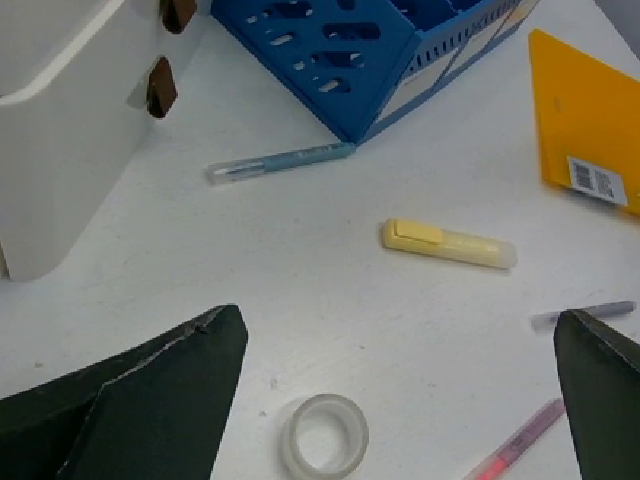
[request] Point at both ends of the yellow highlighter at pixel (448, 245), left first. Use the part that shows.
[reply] (379, 231) and (516, 260)
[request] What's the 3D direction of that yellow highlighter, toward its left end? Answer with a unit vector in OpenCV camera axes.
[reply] x=-0.94, y=-0.18, z=-0.30
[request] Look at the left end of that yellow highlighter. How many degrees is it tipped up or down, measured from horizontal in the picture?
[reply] Up by 12 degrees
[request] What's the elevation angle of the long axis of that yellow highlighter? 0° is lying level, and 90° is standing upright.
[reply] 3 degrees
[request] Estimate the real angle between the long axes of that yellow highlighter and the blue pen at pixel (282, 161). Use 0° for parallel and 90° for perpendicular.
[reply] 27 degrees
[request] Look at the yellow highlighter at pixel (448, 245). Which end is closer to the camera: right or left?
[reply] Left
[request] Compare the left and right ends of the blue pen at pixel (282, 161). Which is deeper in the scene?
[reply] Right
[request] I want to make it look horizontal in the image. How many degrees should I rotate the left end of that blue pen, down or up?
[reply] Turn it up by 11 degrees
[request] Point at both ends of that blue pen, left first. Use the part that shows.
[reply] (206, 177) and (356, 147)
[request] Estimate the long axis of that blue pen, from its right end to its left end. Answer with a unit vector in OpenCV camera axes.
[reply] x=-0.88, y=0.26, z=-0.40
